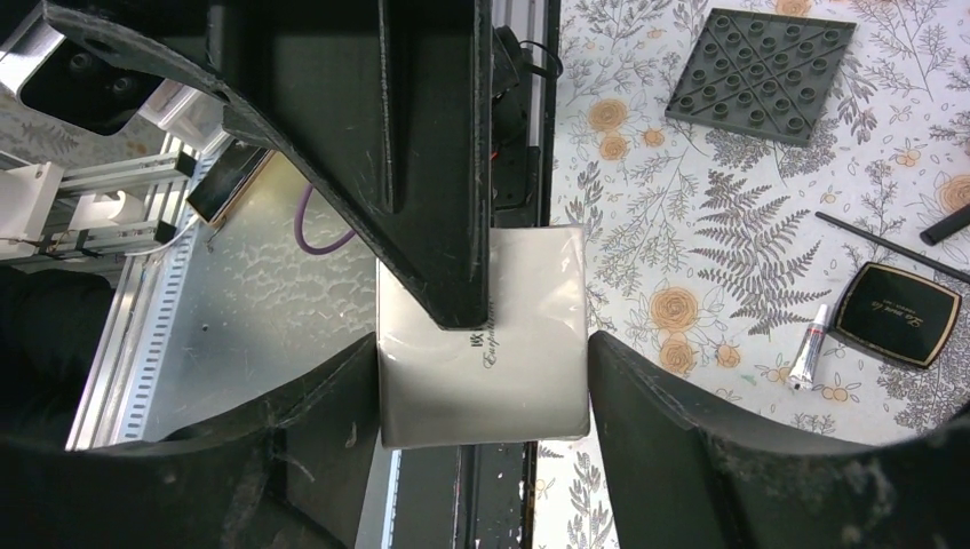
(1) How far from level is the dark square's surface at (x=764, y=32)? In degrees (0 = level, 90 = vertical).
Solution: 1°.
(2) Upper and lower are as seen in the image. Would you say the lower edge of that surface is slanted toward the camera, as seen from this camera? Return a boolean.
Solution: True
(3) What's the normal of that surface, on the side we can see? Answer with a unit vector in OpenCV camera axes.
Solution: (-0.33, -0.31, -0.89)
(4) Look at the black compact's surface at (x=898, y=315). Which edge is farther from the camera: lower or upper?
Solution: The upper edge.
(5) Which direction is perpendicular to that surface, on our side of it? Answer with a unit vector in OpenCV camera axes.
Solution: (-0.34, -0.33, -0.88)
